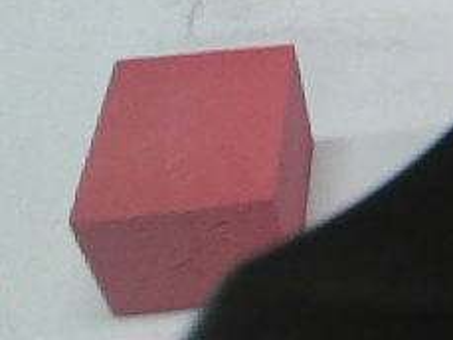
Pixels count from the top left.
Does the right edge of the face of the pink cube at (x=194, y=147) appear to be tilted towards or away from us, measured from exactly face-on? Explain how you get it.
Normal (right, down, forward): [-0.20, -0.53, -0.83]
Result: Towards us.

